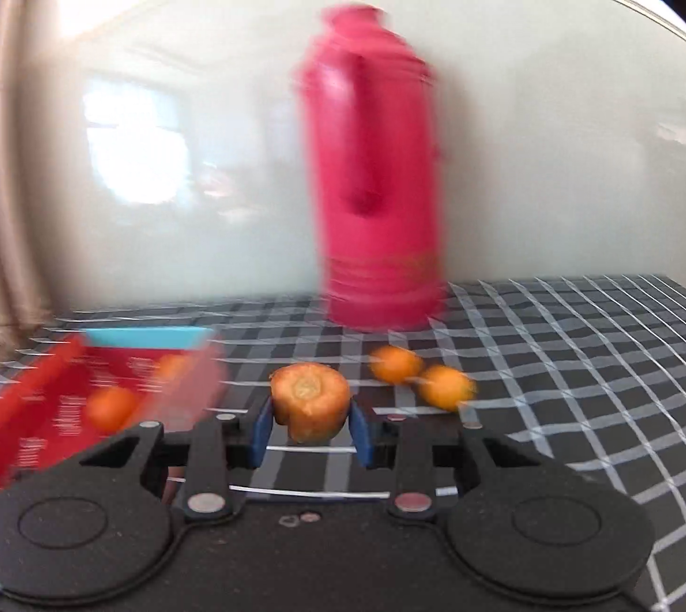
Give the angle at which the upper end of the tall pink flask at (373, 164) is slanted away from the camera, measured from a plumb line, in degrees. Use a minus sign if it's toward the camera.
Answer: -3
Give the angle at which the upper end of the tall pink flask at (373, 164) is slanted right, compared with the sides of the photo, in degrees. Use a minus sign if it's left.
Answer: -4
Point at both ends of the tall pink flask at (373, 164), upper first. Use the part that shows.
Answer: (356, 4) and (379, 330)
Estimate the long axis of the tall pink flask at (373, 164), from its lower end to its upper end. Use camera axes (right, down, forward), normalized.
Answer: x=-0.06, y=-0.89, z=-0.45
